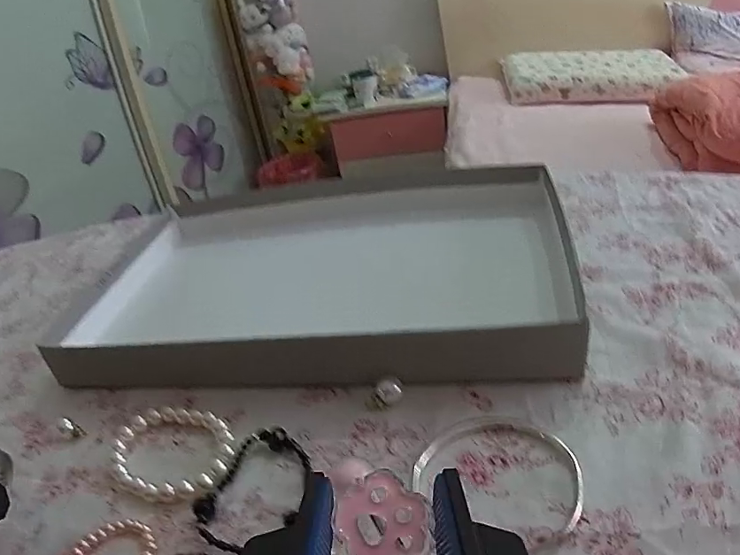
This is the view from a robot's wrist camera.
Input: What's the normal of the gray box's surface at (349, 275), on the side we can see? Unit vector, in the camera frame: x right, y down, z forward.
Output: x=-0.19, y=-0.83, z=-0.52
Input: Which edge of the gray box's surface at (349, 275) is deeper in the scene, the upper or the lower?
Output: upper
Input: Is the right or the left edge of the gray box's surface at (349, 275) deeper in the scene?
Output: left
